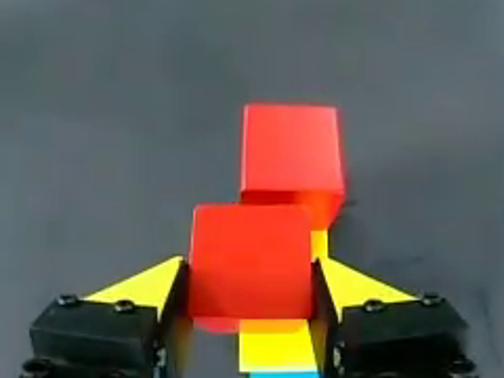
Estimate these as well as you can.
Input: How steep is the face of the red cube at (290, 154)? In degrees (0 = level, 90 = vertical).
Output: 1°
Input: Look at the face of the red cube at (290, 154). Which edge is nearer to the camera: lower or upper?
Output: the lower edge
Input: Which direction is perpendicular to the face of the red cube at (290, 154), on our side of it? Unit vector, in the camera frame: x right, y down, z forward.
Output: [0.01, -0.43, -0.90]
